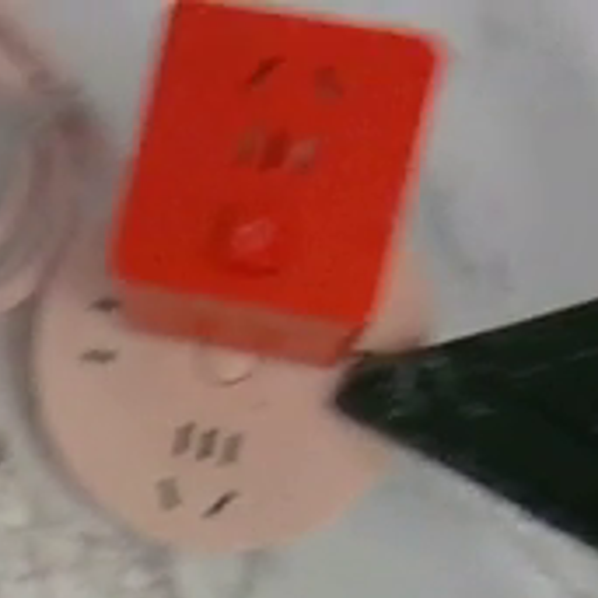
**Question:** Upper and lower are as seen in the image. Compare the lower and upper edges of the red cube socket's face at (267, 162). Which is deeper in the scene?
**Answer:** the upper edge

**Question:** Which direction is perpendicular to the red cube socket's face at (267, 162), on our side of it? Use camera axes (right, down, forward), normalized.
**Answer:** [0.09, -0.17, -0.98]

